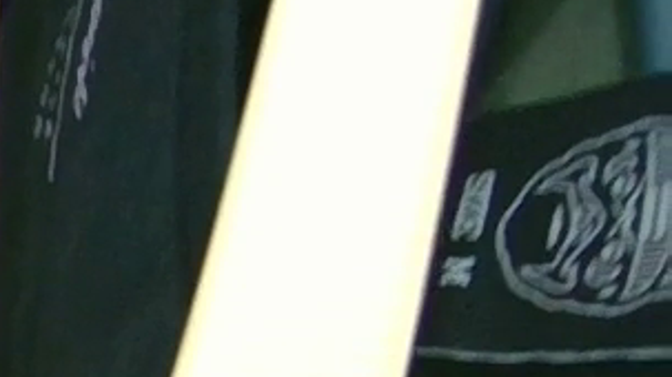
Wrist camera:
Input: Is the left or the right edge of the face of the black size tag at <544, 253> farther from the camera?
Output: left
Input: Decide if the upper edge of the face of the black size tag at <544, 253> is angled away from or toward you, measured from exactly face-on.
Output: away
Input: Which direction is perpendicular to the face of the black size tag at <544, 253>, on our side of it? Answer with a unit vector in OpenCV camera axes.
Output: x=-0.47, y=-0.43, z=-0.77
